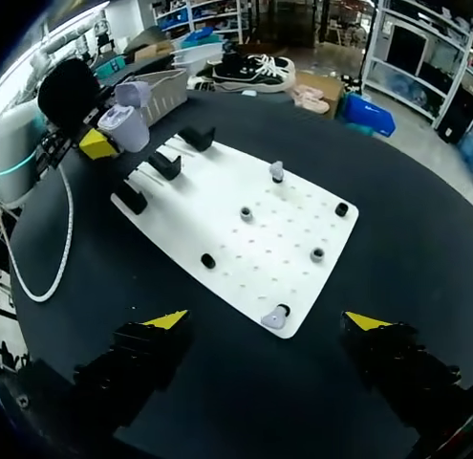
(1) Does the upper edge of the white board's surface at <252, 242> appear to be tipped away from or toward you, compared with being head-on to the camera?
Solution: Away.
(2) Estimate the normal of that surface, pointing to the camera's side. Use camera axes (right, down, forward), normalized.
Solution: [-0.14, -0.47, -0.87]
